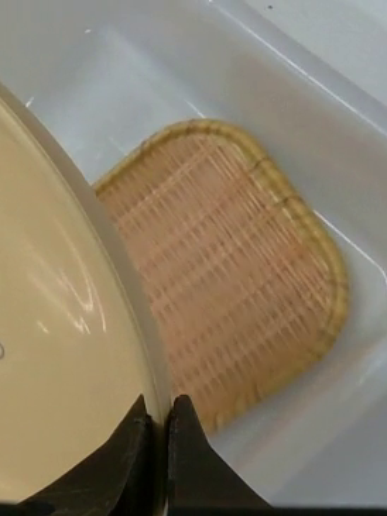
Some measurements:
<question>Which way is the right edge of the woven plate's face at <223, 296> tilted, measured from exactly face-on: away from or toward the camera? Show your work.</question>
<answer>Normal (right, down, forward): (-0.35, -0.16, -0.92)
Result: Toward the camera</answer>
